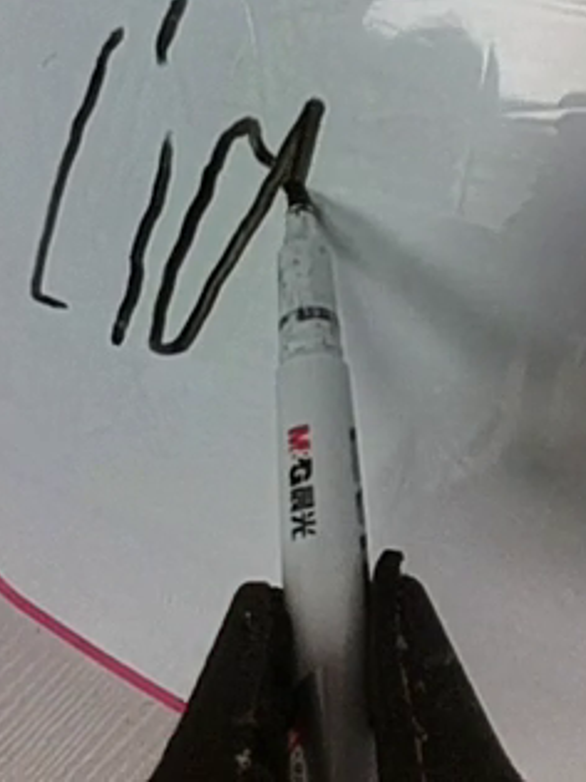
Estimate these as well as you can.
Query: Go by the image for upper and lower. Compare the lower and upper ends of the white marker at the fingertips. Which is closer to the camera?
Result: lower
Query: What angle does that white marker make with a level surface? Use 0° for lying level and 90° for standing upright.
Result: 16°
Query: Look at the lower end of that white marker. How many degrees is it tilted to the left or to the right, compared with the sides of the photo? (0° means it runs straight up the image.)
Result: right by 4°
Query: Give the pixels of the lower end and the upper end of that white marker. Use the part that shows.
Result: x=341, y=781 and x=300, y=204
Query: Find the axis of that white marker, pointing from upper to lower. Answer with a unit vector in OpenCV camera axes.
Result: (0.04, 0.81, -0.59)
